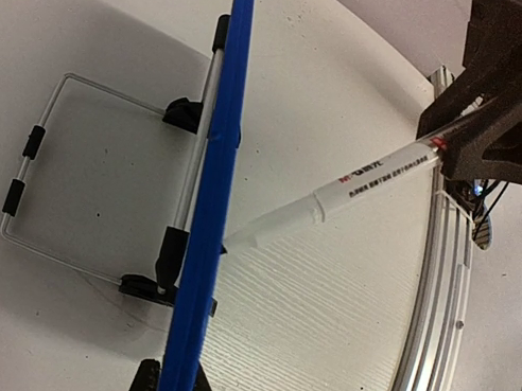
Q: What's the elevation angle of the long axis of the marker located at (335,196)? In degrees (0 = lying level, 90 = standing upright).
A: 27 degrees.
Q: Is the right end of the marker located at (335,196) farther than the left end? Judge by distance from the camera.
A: Yes.
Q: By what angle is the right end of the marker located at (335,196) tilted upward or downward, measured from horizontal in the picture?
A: Up by 26 degrees.
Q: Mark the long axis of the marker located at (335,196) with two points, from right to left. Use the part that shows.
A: (444,140) and (224,246)
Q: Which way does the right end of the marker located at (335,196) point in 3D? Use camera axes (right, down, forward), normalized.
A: [0.91, -0.39, 0.15]
